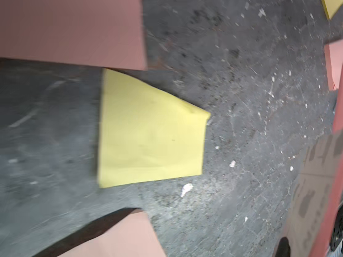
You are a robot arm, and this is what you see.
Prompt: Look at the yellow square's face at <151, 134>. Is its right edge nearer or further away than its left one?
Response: Further away.

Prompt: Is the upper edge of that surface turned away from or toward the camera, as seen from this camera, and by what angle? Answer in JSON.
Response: {"direction": "toward", "degrees": 5}

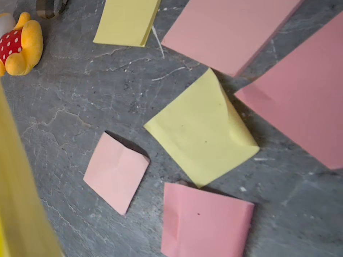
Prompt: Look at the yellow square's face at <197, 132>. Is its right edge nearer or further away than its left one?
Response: Nearer.

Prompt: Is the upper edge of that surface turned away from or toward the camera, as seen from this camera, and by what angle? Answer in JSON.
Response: {"direction": "away", "degrees": 3}

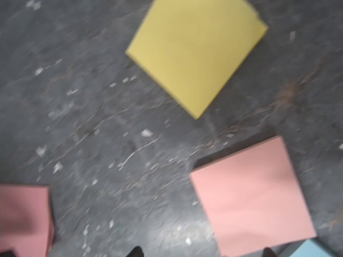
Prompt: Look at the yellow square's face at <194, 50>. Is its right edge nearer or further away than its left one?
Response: Nearer.

